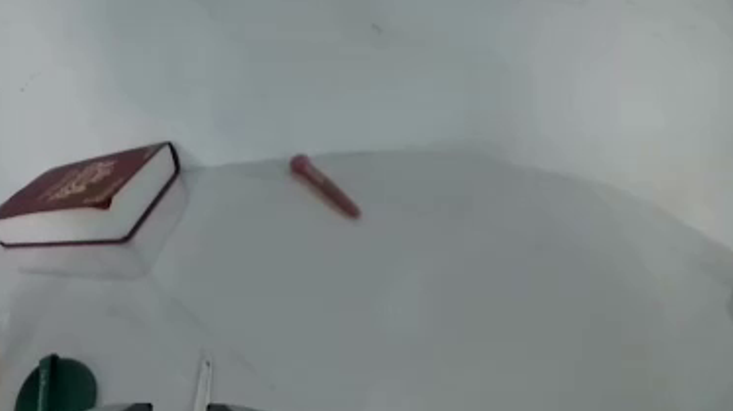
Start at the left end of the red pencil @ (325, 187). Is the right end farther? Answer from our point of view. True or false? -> false
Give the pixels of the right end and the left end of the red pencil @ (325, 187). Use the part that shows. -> (358, 217) and (291, 159)
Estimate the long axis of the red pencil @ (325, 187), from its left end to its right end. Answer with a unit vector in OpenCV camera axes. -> [0.57, 0.49, -0.66]
